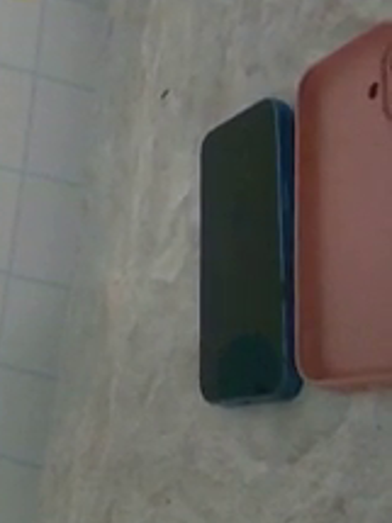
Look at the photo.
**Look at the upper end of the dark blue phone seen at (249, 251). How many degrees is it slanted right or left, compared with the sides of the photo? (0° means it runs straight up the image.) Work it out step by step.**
Ends: upper (247, 100); lower (250, 409)
Result: 1 degree left

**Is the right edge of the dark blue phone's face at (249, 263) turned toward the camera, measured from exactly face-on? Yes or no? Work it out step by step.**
Normal (right, down, forward): [-0.87, -0.19, -0.45]
Result: Yes

